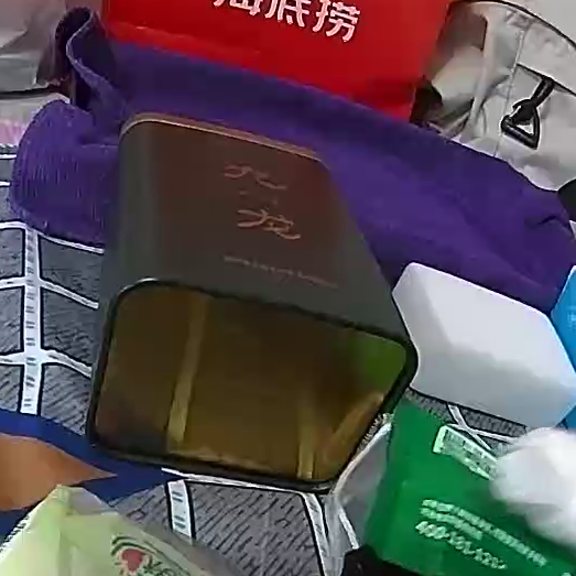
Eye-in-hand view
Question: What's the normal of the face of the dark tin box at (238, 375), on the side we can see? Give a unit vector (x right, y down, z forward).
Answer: (0.12, 0.58, -0.81)

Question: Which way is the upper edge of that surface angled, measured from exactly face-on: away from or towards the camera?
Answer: towards the camera

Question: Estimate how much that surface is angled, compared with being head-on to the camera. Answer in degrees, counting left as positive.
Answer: -5

